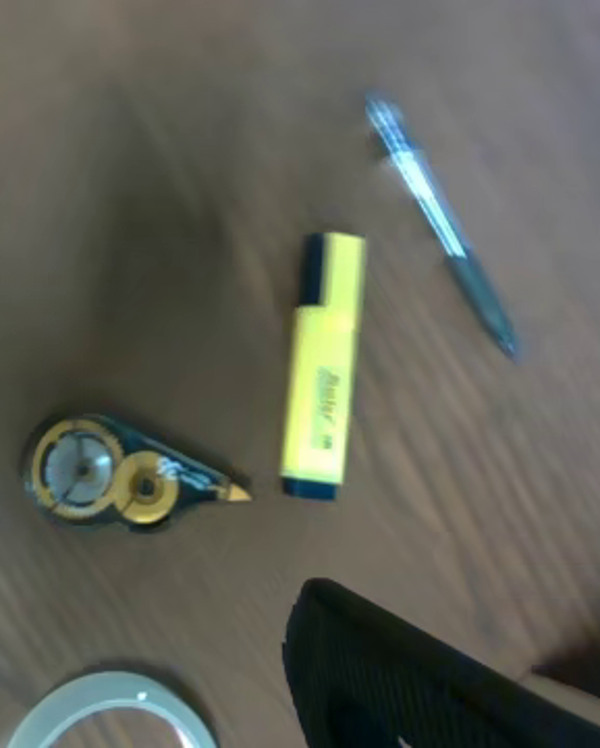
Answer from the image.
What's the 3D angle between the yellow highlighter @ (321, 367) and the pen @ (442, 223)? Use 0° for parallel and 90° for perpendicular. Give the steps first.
Ends: upper (337, 233); lower (306, 498)
Axis, lower to upper (right, down, forward): x=0.11, y=-0.99, z=0.12
Other ends: upper (372, 94); lower (515, 357)
Other axis, lower to upper: x=-0.44, y=-0.86, z=-0.25
Result: 39°
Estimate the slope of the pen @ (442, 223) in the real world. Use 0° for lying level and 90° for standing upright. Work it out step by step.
Ends: upper (372, 94); lower (515, 357)
Axis, lower to upper (right, down, forward): x=-0.44, y=-0.86, z=-0.25
Up: x=0.58, y=-0.04, z=-0.81
Result: 1°
